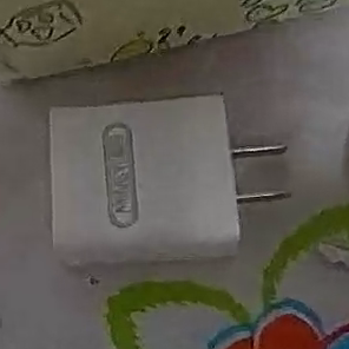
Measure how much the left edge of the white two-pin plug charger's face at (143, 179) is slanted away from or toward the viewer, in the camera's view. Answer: 2 degrees away
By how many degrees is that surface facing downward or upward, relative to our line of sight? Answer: 17 degrees up
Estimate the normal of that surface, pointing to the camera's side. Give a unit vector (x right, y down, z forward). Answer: (0.01, -0.30, -0.95)
